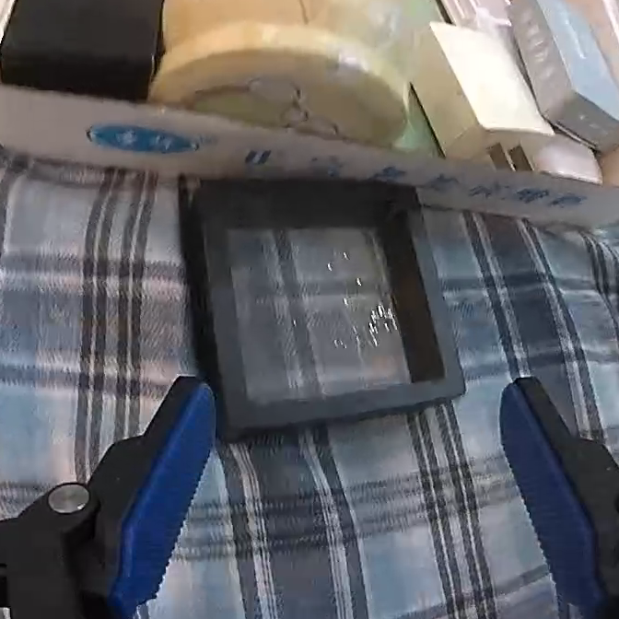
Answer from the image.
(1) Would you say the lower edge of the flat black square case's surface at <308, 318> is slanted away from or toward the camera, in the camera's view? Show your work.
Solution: Normal (right, down, forward): x=0.31, y=-0.30, z=-0.90
Result: toward the camera
